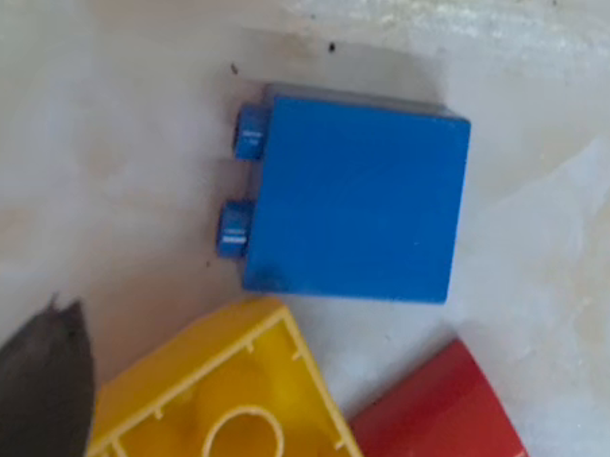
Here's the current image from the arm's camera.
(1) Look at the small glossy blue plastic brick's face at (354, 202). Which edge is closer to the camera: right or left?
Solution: left
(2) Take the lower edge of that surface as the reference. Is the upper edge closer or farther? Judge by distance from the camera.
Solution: closer
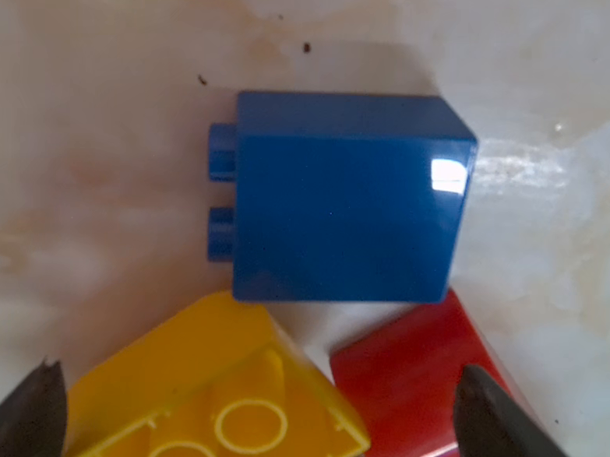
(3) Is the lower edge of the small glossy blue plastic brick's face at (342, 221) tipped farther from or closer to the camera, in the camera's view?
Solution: farther
